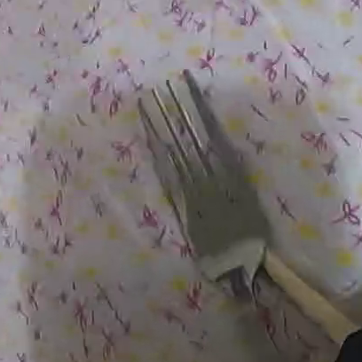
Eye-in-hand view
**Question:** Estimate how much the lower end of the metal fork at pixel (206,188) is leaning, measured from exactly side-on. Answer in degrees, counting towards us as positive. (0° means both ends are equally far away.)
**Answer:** 25

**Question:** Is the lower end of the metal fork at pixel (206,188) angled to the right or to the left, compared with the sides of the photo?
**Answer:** Right.

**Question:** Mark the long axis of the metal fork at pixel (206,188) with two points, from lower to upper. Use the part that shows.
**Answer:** (257,293) and (164,80)

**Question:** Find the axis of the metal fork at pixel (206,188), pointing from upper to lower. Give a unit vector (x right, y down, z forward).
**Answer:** x=0.36, y=0.83, z=-0.43

